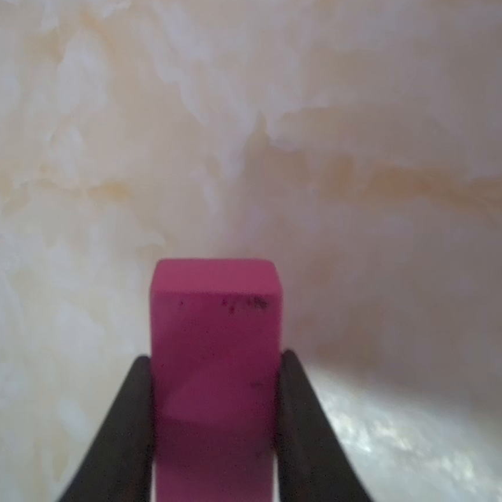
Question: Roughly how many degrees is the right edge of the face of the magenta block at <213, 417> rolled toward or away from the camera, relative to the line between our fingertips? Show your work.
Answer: Normal (right, down, forward): x=0.08, y=0.32, z=-0.94
Line between the fingertips: x=0.99, y=0.00, z=0.11
Result: toward the camera by 1°

